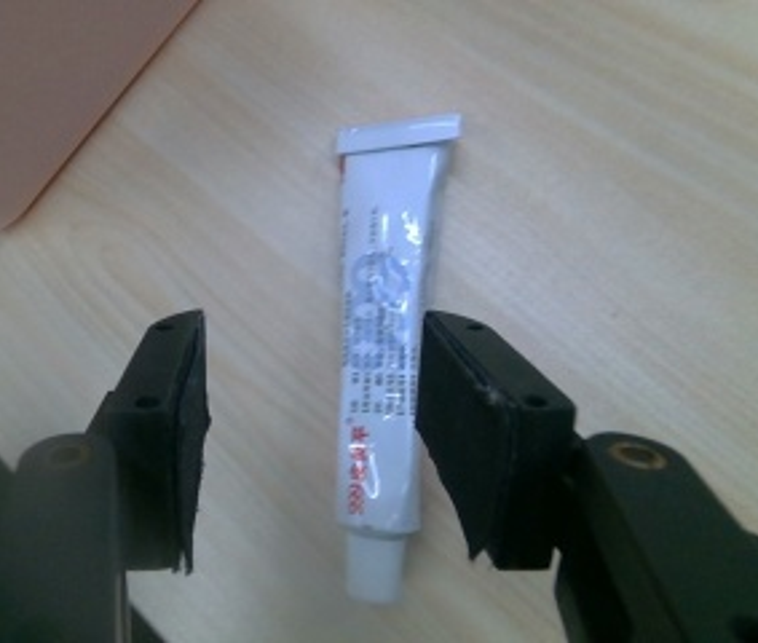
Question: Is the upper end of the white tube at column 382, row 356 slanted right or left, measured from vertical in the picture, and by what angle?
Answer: right by 2 degrees

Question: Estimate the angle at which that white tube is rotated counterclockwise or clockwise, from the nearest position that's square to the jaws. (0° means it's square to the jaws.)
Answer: clockwise by 4 degrees

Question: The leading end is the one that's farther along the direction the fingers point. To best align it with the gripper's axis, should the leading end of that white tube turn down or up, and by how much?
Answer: turn it down by 65 degrees

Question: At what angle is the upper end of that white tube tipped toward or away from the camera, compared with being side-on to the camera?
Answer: away from the camera by 6 degrees

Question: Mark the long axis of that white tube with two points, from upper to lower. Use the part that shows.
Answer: column 389, row 118 and column 374, row 602

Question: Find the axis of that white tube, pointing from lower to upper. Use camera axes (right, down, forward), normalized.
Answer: [0.03, -0.99, 0.15]

